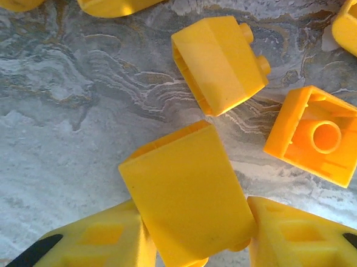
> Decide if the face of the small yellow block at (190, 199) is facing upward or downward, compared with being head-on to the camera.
Down
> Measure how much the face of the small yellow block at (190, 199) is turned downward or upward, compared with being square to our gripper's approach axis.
22° up
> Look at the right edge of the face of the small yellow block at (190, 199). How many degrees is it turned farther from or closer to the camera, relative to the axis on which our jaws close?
5° farther
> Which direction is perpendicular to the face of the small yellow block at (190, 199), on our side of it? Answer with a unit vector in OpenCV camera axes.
(0.00, 0.11, -0.99)
